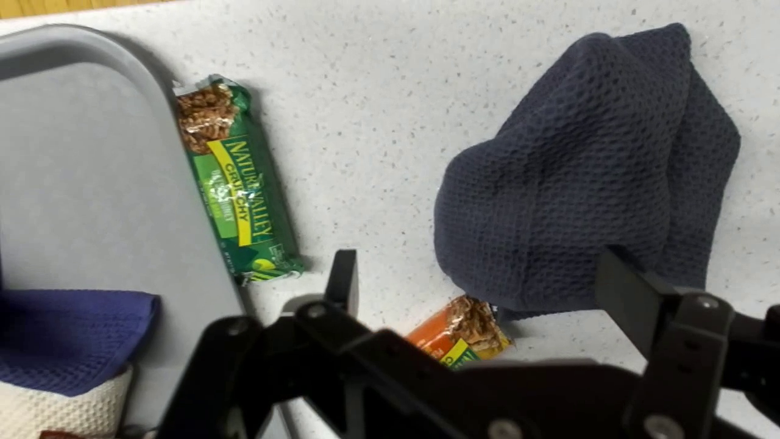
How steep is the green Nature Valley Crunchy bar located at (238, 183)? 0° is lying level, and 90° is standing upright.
4°

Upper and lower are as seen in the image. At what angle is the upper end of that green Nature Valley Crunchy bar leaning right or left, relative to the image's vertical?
17° left

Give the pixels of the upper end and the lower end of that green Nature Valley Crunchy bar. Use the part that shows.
(206, 76) and (268, 283)

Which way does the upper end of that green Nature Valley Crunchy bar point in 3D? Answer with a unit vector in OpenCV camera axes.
(-0.21, -0.95, -0.24)

